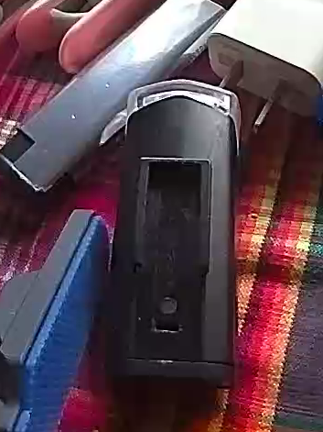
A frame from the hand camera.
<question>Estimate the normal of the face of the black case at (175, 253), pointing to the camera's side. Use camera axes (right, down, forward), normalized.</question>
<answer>x=-0.09, y=-0.35, z=-0.93</answer>
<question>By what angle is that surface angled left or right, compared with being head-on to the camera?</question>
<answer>left by 4°</answer>
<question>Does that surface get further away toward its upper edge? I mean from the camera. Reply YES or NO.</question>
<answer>YES</answer>
